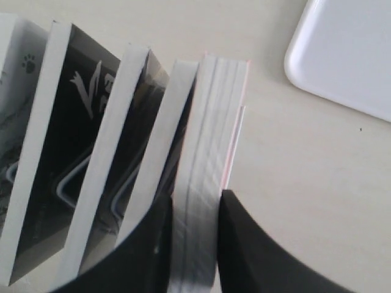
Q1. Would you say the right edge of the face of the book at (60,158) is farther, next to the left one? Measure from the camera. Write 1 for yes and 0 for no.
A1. 1

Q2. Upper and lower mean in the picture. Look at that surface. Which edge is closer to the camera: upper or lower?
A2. upper

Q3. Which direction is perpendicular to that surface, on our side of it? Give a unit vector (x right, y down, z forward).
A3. (0.96, 0.27, -0.08)

